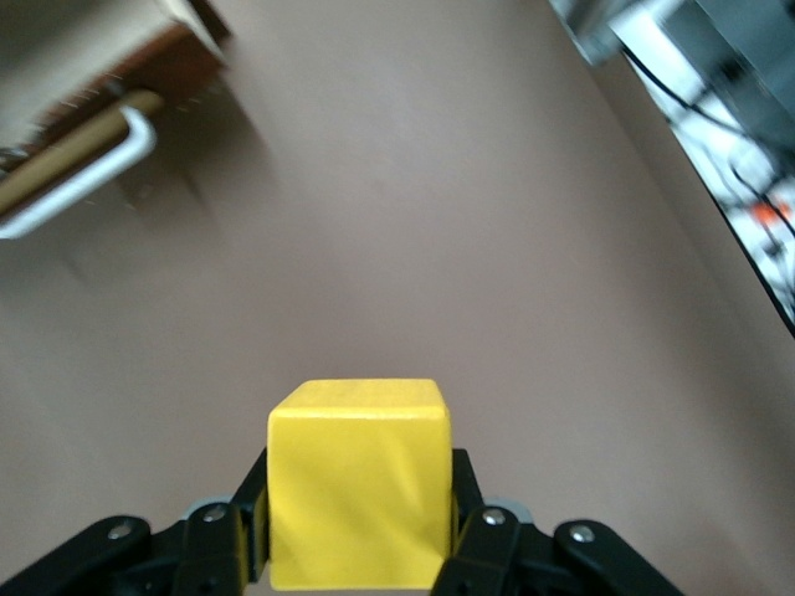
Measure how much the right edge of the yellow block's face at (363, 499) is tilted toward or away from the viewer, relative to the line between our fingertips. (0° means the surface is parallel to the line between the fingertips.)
Away by 1°
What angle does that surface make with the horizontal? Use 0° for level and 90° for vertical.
7°
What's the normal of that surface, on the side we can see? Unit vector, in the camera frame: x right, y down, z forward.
[0.02, -0.06, -1.00]
